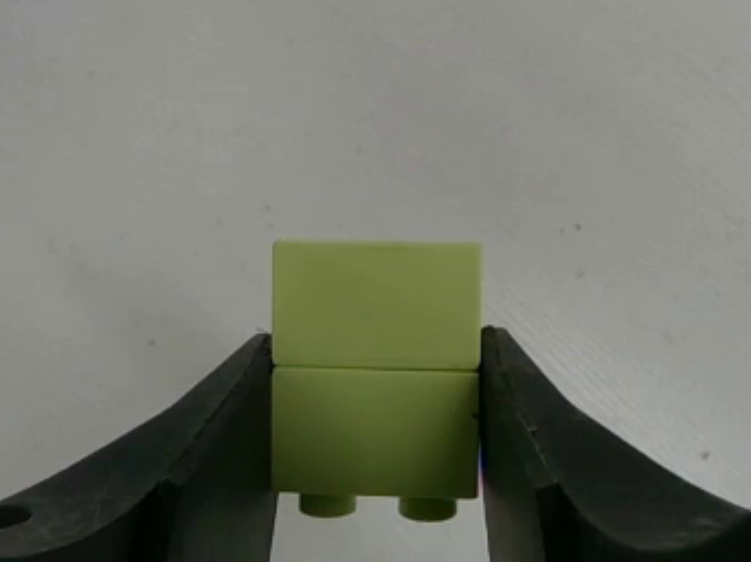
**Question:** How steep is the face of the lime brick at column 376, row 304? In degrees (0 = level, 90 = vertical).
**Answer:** 15°.

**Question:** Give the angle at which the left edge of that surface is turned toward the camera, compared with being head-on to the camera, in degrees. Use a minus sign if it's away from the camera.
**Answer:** -5

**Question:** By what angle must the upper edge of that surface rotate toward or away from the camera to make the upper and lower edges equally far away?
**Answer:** Turn it 4° away from the camera.

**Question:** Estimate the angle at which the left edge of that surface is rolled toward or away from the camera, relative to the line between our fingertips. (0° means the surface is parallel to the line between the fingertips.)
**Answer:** 2° away.

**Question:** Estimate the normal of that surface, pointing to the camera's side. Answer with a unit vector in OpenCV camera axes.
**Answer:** x=-0.09, y=0.04, z=-0.99

